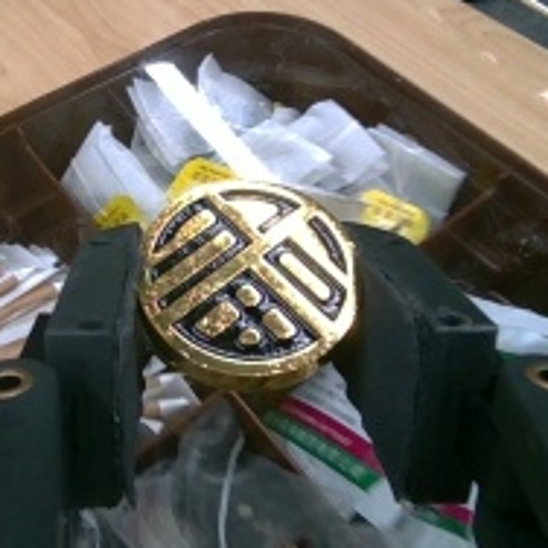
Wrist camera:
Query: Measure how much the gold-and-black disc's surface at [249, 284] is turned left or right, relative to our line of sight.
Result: 1° right.
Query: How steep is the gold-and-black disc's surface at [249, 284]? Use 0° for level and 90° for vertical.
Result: 5°.
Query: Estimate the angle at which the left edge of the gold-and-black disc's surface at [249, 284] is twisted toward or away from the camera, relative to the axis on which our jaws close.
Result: 5° away from the camera.
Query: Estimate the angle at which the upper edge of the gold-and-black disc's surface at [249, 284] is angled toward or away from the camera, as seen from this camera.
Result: 28° away from the camera.
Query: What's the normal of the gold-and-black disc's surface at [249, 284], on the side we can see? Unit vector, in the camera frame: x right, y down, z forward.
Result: x=0.05, y=-0.48, z=-0.88
